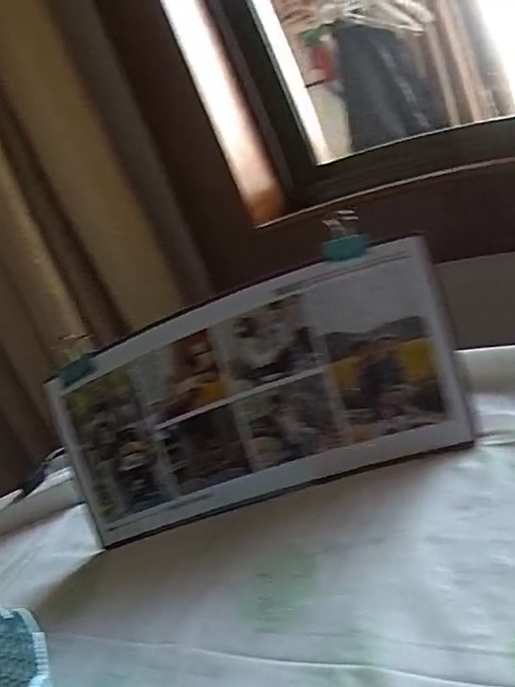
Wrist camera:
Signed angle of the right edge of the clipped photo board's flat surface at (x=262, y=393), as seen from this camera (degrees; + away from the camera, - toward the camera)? -18
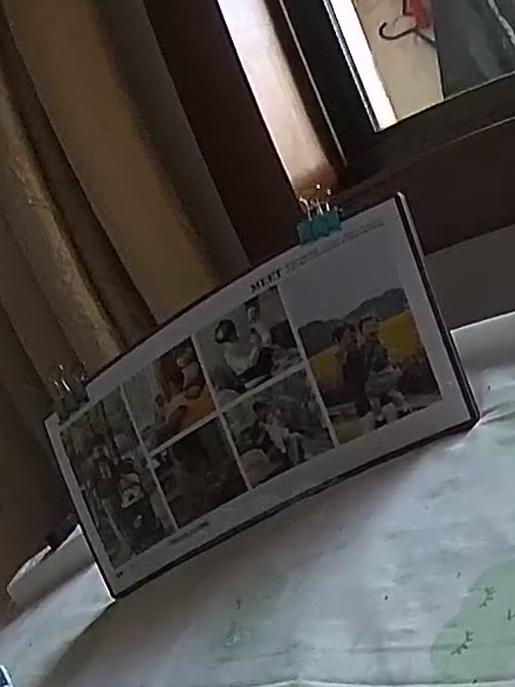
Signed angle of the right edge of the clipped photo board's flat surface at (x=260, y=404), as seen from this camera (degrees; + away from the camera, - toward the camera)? -28
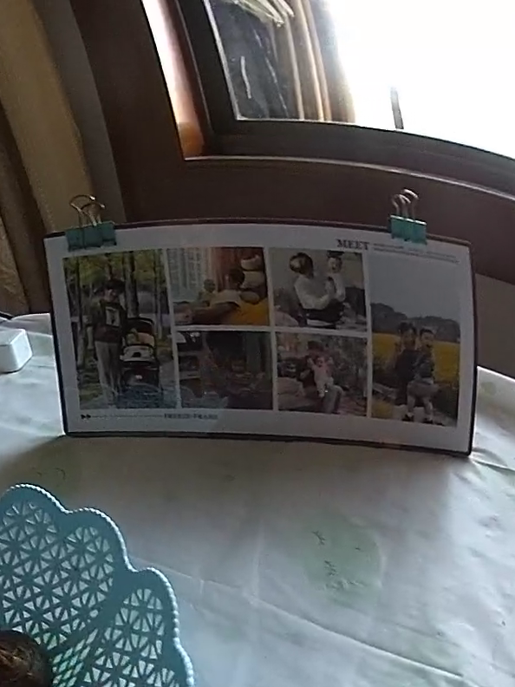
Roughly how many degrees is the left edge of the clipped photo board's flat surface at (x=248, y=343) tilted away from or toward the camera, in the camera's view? 2 degrees toward
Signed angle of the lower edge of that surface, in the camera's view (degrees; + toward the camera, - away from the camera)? -3
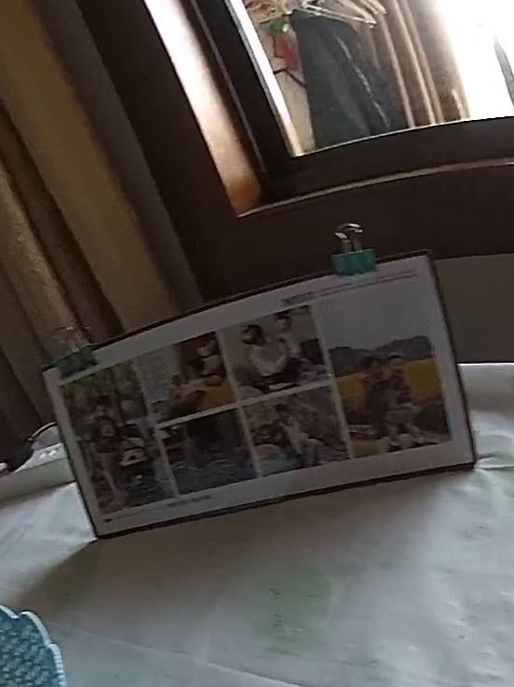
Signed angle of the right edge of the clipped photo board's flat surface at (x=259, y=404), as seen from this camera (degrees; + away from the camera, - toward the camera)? -14
